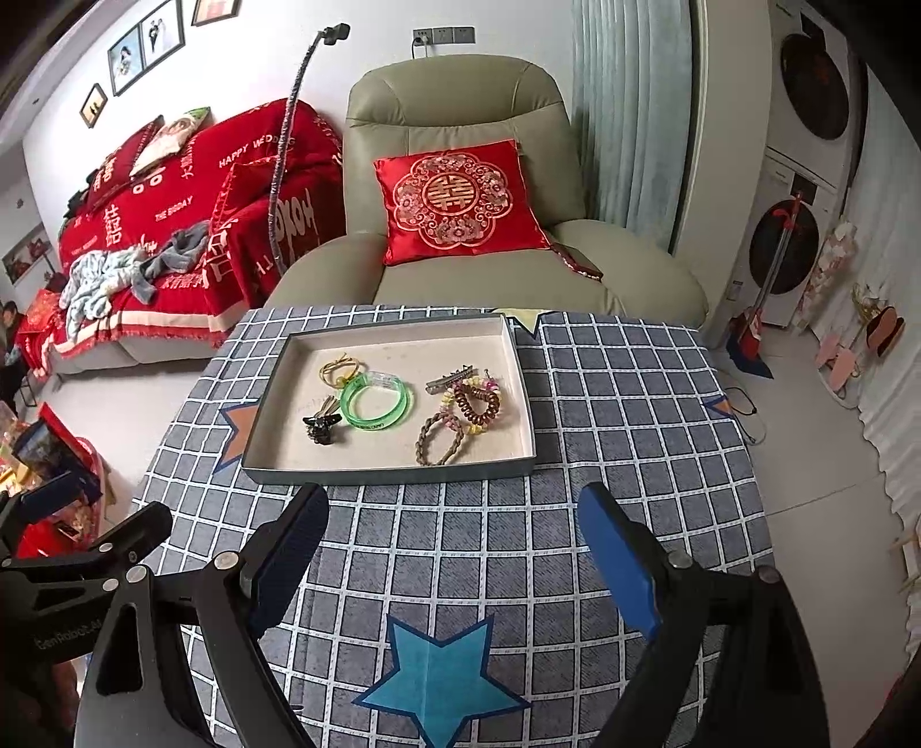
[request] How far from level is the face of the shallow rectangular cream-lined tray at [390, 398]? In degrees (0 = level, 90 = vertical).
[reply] 1°
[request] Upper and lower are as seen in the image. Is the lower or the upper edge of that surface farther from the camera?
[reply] the upper edge
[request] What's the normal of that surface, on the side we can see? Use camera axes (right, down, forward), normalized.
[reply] x=-0.04, y=-0.69, z=-0.72
